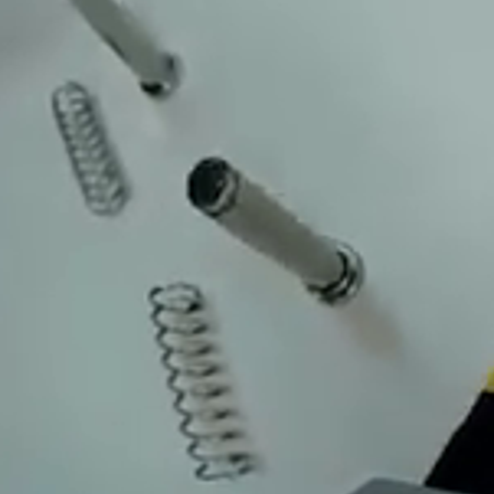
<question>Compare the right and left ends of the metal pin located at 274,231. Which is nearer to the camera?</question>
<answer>the left end</answer>
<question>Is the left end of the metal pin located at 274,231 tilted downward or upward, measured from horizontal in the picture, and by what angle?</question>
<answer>36 degrees upward</answer>
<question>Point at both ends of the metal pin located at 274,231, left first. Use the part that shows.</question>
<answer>193,169 and 358,288</answer>
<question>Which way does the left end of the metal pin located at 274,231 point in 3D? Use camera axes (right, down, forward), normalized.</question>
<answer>x=-0.53, y=-0.31, z=-0.79</answer>
